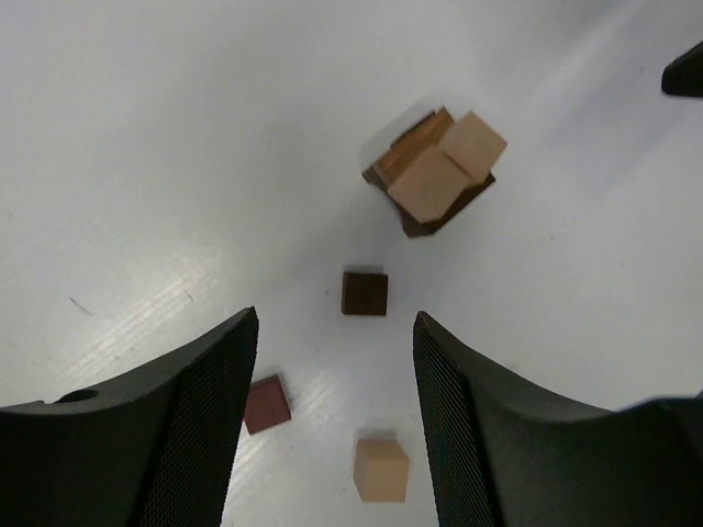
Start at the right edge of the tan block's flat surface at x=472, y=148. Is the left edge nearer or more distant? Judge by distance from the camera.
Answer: nearer
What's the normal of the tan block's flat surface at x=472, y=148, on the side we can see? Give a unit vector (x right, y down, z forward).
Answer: (0.20, 0.02, -0.98)
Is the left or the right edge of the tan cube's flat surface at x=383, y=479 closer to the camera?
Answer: left
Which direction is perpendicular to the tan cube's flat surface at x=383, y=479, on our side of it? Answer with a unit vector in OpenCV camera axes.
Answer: (0.18, 0.00, -0.98)
